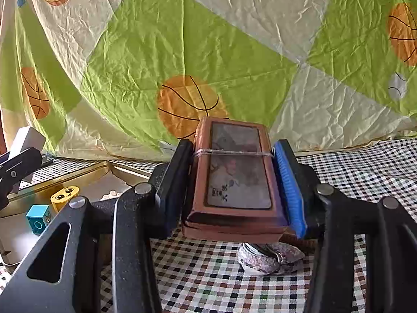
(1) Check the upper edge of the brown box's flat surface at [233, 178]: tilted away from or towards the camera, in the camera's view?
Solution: Away.
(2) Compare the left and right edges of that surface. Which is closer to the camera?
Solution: Left.
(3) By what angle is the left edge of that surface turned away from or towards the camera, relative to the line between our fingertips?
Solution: 8 deg towards.
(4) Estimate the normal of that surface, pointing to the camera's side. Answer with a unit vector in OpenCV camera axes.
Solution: (0.08, -0.71, -0.69)
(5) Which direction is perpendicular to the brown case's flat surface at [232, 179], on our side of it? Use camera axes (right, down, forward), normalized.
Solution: (0.08, -0.72, -0.69)
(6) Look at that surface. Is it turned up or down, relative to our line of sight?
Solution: Up.
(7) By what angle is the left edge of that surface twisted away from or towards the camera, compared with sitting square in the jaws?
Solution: 8 deg towards.
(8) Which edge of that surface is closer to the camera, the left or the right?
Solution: Left.
